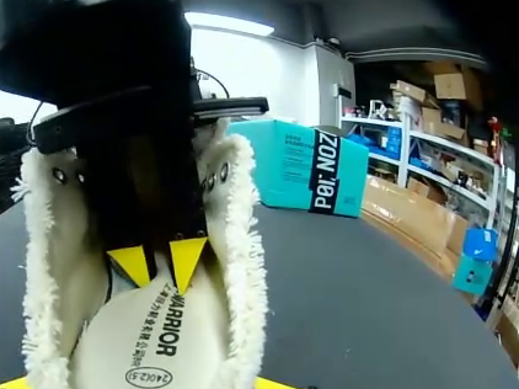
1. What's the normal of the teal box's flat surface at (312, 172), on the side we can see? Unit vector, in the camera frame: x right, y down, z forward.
x=0.36, y=0.27, z=-0.89
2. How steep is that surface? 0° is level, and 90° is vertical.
88°.
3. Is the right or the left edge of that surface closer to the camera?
Left.
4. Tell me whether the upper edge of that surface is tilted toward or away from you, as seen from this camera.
Toward.
